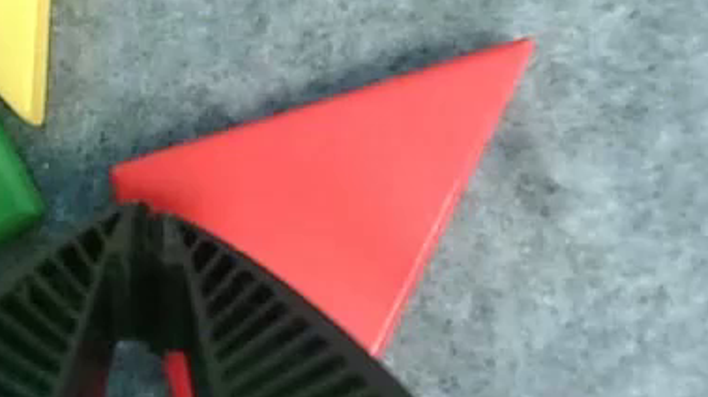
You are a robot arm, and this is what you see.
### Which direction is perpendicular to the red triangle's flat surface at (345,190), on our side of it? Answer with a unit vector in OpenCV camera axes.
x=0.06, y=-0.03, z=-1.00

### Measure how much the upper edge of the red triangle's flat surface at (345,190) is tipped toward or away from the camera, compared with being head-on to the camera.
Away from the camera by 2 degrees

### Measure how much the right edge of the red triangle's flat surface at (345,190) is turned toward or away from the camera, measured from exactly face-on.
Away from the camera by 3 degrees

